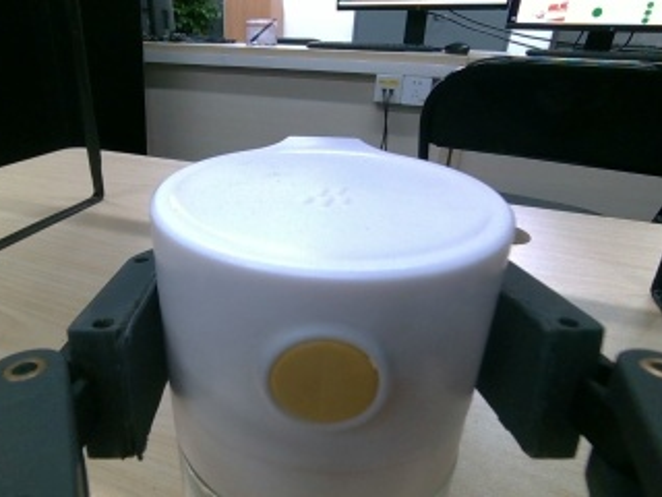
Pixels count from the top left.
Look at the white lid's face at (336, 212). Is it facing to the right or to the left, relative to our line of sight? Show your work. Normal (right, down, forward): x=0.08, y=-0.87, z=-0.49
Result: To the right
